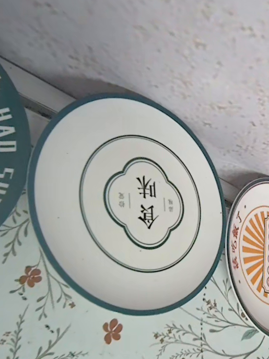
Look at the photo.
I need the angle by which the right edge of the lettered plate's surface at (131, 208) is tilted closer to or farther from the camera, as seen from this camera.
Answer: 28 degrees farther from the camera
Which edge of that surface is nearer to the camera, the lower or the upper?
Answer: The lower edge
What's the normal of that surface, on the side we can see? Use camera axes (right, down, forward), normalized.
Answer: [0.46, -0.30, -0.84]
